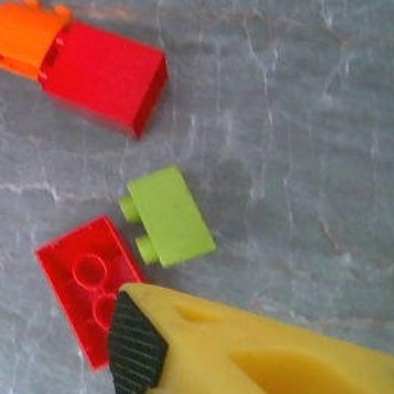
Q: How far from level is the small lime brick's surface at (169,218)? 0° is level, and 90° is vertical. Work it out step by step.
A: Normal (right, down, forward): x=-0.02, y=-0.09, z=-1.00
Up: x=0.00, y=-0.09, z=-1.00
Result: 1 degree.
